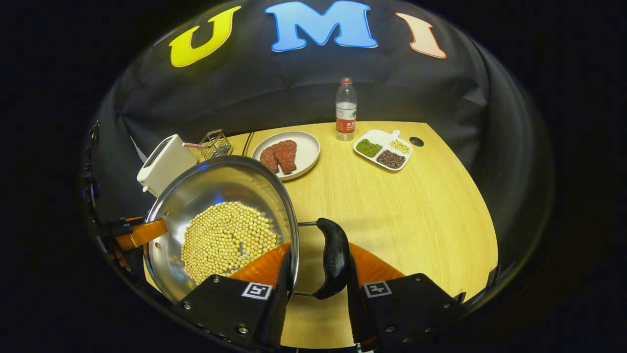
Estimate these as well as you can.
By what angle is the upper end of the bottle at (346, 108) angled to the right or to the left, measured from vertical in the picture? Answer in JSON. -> {"direction": "right", "degrees": 2}
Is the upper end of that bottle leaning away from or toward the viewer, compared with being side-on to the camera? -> toward
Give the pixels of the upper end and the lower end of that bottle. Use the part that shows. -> (346, 77) and (344, 140)
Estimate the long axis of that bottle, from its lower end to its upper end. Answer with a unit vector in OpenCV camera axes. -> [-0.05, -0.76, -0.65]
